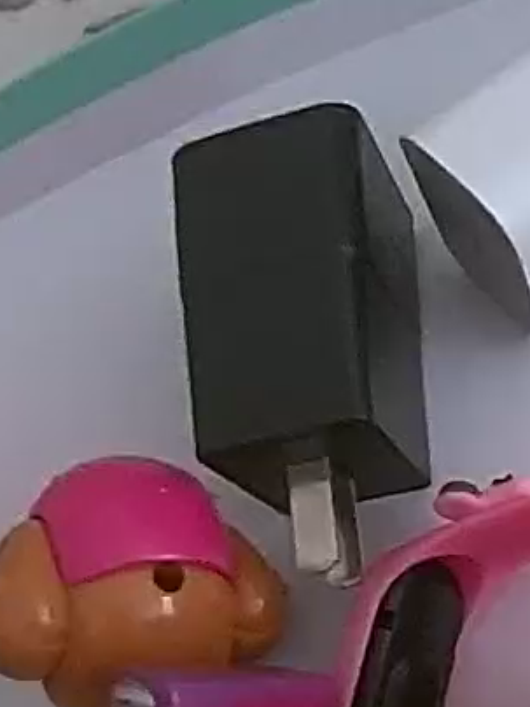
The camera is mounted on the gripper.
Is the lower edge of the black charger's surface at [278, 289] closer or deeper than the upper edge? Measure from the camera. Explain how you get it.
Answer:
Normal (right, down, forward): x=-0.35, y=-0.32, z=-0.88
Result: Closer.
